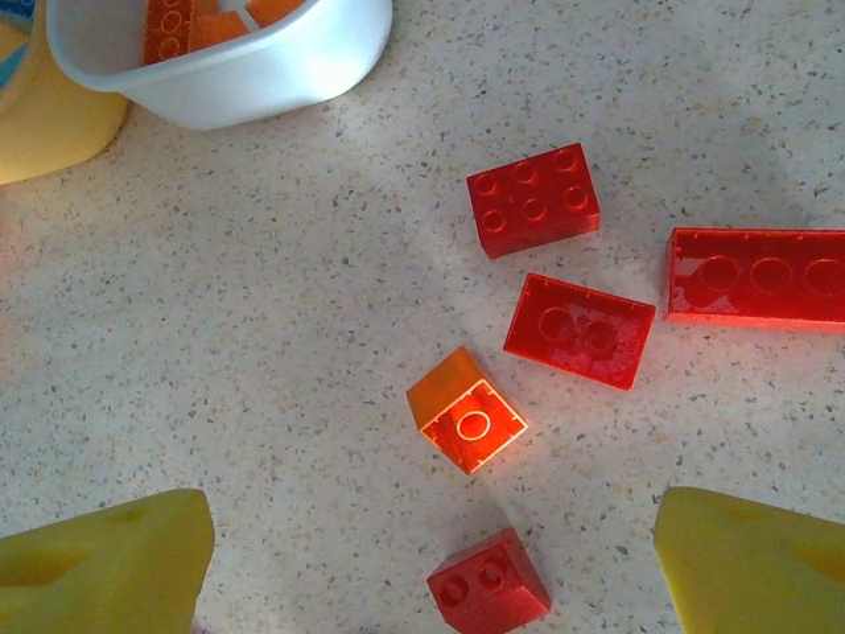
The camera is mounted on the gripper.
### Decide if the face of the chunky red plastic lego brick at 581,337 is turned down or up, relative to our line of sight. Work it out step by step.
Normal (right, down, forward): x=-0.34, y=-0.19, z=-0.92
Result: up

